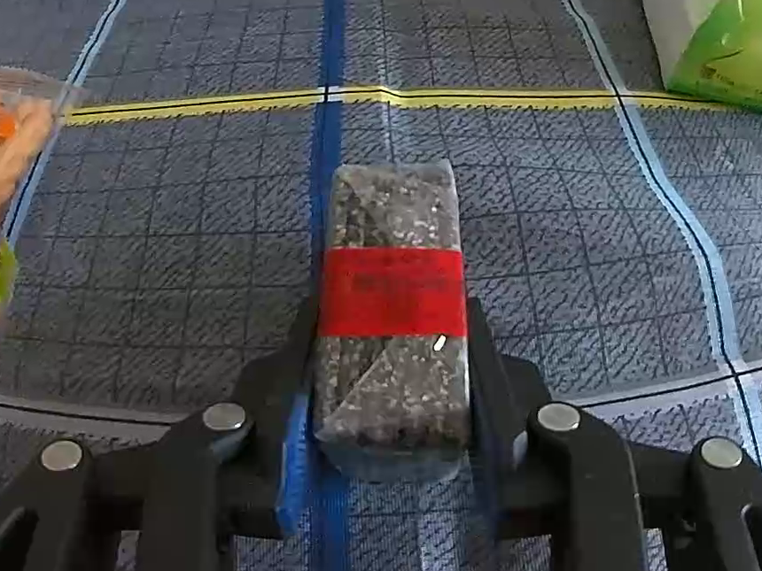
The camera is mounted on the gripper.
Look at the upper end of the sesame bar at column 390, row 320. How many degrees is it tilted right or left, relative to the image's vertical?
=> right by 2°
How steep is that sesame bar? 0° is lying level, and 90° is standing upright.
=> 1°
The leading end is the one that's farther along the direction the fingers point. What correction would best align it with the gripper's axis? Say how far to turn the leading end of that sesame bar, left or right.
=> turn it left by 2°
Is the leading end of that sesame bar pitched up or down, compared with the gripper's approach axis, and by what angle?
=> up by 36°
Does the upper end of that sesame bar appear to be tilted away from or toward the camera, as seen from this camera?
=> away
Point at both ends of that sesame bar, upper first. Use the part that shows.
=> column 396, row 160 and column 385, row 480
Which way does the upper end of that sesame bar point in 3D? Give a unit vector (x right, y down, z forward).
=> [0.04, -0.89, 0.45]
